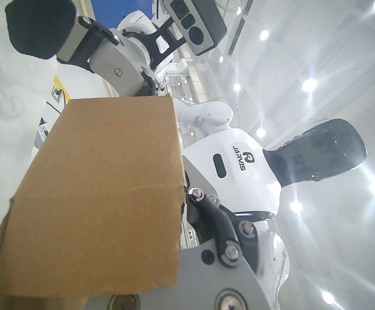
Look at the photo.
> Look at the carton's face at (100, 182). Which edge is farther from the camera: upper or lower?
The upper edge.
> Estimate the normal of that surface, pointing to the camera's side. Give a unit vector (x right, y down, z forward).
[0.09, -0.62, -0.78]
